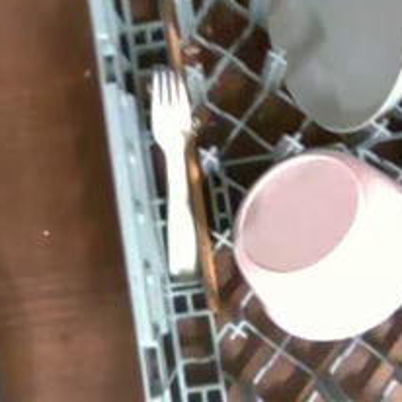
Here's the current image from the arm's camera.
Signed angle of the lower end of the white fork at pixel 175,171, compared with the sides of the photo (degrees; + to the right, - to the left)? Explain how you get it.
Ends: lower 184,275; upper 167,69
Result: 5

